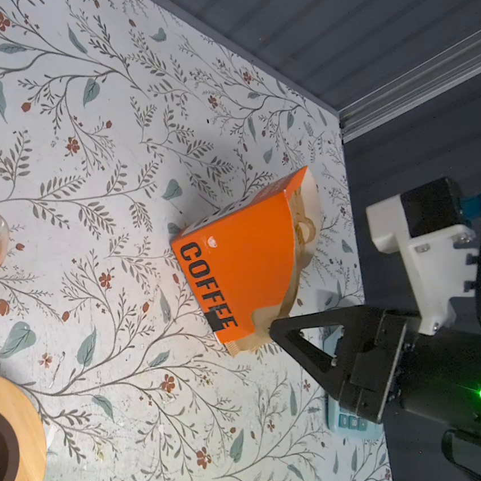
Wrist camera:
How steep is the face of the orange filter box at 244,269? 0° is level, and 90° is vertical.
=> 86 deg
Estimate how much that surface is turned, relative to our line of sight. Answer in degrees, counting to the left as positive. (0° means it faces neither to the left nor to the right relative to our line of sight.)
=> 23
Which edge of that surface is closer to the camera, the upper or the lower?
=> upper
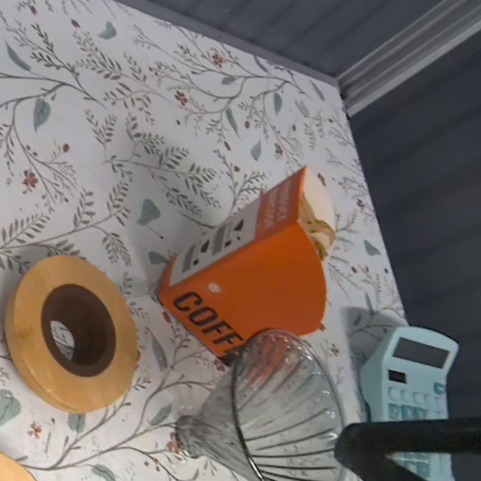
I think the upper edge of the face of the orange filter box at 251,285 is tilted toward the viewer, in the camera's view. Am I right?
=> yes
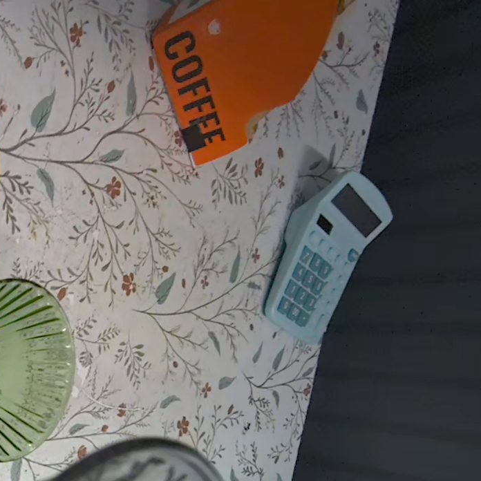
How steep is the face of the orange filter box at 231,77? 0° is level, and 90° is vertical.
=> 89 deg
